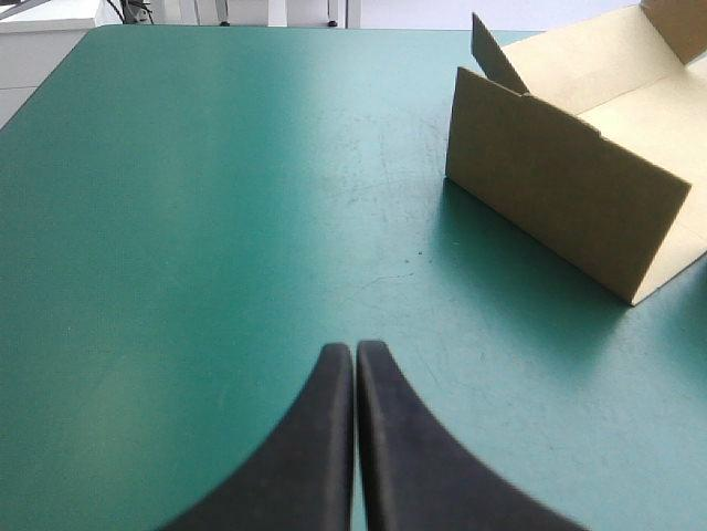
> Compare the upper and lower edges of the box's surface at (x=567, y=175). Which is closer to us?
upper
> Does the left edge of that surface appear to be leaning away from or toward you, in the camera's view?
away
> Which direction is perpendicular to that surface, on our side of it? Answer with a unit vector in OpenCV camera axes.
x=-0.81, y=0.45, z=-0.37
